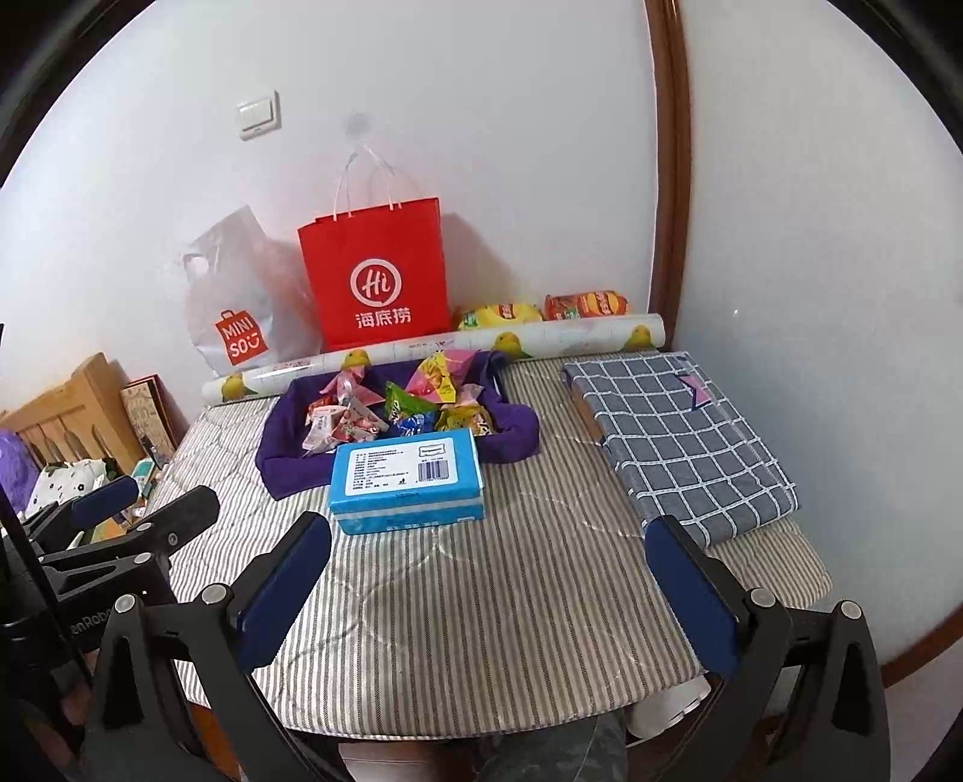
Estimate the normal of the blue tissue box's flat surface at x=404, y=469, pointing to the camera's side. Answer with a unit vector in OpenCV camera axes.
x=-0.05, y=-0.80, z=-0.60
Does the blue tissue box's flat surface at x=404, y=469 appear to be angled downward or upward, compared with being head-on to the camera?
Up.
